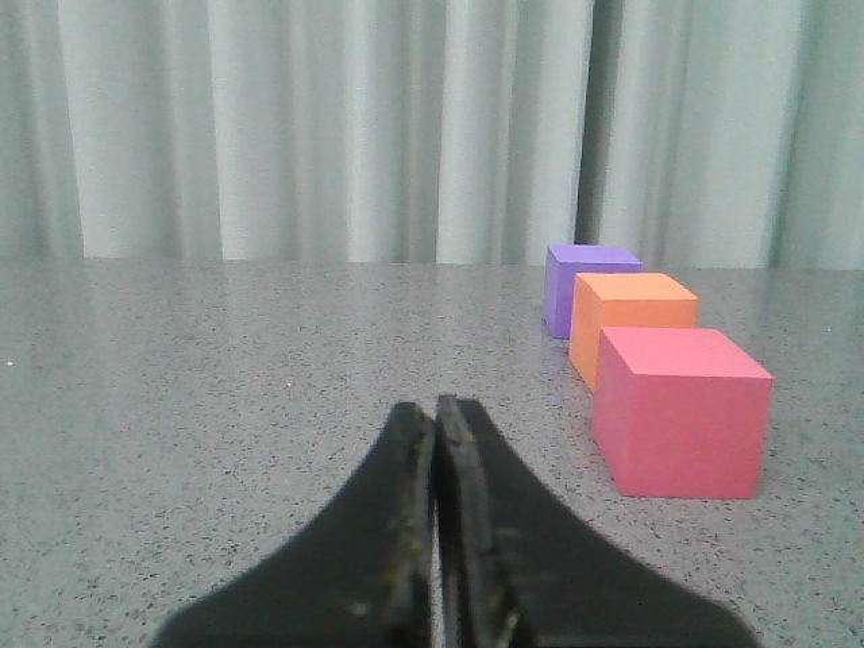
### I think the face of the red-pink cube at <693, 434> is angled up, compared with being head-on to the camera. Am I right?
no

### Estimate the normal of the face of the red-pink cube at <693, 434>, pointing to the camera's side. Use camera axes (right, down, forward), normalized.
[-0.04, 0.33, -0.94]

